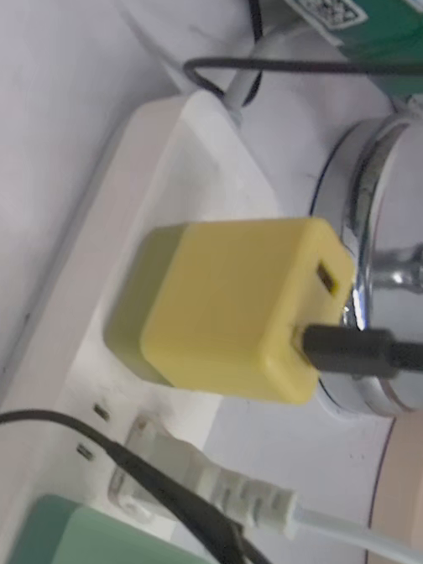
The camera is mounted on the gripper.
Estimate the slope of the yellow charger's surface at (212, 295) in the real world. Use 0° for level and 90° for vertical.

90°

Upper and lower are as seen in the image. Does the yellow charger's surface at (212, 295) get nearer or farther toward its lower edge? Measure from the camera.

Nearer

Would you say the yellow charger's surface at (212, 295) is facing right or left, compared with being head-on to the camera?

Left

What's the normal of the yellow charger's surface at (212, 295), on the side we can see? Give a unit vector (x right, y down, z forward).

(-0.38, -0.53, -0.75)

